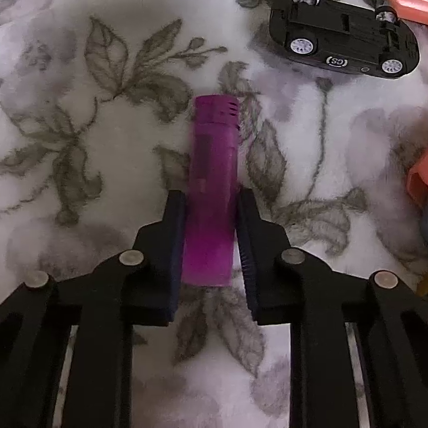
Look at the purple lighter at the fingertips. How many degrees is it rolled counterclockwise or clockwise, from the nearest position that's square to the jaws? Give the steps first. Ends: upper [217, 94]; lower [204, 286]
Axis, lower to upper (right, down, forward): (0.06, -0.99, 0.09)
Fingers: (-0.03, -0.54, 0.84)
Result: 5 degrees clockwise
